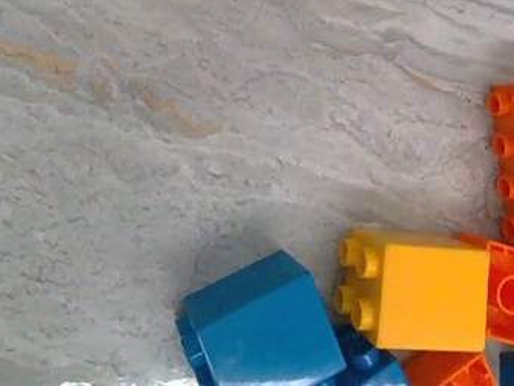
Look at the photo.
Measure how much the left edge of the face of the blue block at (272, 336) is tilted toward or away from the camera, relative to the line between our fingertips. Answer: 15° toward
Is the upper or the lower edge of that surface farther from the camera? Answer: lower
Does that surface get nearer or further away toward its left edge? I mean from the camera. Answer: nearer
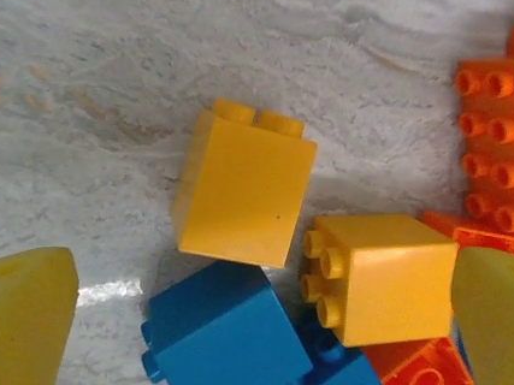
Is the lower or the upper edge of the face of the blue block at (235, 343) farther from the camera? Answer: lower
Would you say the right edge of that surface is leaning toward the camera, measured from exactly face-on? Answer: no
